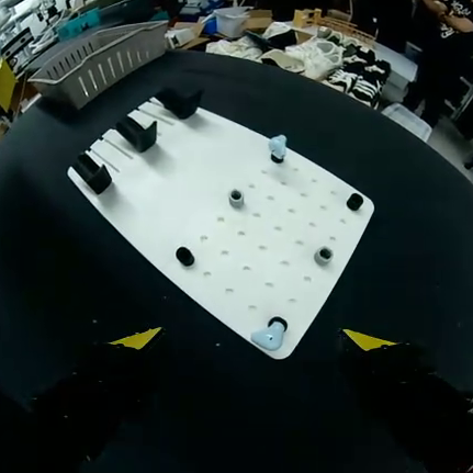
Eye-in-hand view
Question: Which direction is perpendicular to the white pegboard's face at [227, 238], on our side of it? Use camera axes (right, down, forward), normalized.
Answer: [-0.04, -0.39, -0.92]

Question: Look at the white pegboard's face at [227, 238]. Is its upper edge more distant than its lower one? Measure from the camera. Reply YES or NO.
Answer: YES

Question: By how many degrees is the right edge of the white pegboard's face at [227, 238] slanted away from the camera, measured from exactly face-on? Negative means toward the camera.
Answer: -5

